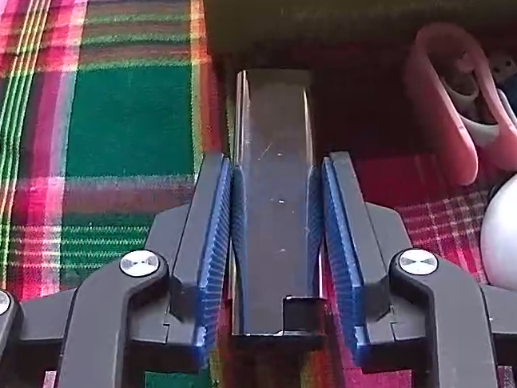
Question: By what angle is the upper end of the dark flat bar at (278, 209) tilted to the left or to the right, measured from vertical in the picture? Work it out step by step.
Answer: Ends: upper (278, 69); lower (277, 347)
Result: 0°

